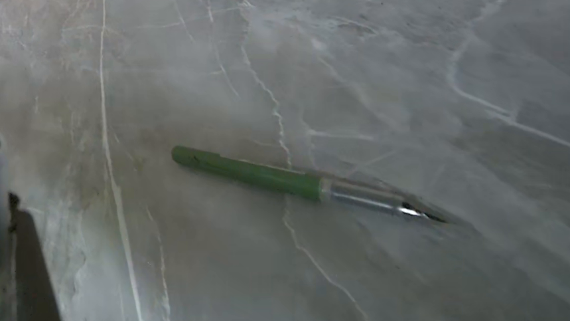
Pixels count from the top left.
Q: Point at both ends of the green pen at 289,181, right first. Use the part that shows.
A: 445,215 and 172,155
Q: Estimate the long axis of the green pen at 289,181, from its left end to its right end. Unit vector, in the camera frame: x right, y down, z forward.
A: x=0.95, y=0.10, z=-0.30
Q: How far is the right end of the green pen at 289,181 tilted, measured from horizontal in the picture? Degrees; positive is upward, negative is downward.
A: -12
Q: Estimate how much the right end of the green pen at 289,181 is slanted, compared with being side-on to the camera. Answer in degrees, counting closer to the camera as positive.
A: 18
